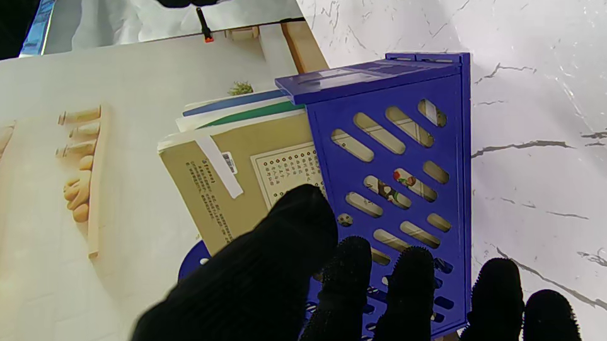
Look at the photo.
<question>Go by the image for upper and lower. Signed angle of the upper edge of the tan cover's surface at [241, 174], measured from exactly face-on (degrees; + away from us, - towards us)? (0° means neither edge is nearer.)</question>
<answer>-17</answer>
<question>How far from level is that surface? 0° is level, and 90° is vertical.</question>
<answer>90°</answer>
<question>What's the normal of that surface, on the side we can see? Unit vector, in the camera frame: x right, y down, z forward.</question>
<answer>(0.14, 0.28, -0.95)</answer>
